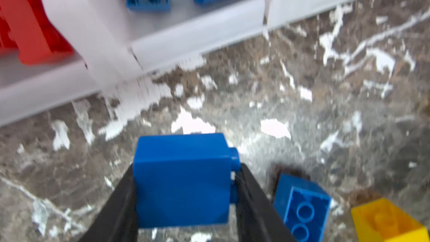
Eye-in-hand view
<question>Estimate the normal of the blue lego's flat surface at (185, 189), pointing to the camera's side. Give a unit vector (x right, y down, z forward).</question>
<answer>[0.16, 0.51, -0.85]</answer>
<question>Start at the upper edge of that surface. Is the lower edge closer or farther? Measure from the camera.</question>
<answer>Farther.</answer>
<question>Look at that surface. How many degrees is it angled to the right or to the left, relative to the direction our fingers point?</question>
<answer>2 degrees to the right.</answer>
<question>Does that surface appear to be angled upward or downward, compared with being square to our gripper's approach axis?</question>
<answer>Upward.</answer>
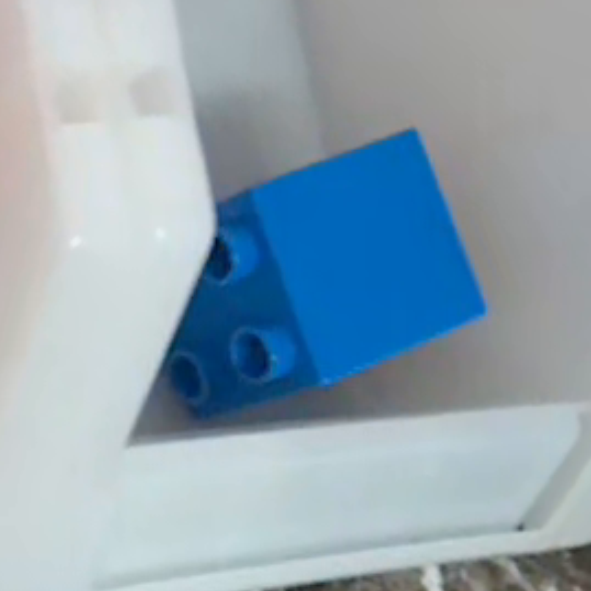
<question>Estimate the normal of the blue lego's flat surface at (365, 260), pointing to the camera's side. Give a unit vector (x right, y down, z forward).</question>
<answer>[0.64, -0.25, -0.73]</answer>
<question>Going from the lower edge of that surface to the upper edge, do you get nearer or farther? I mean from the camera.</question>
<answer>Farther.</answer>
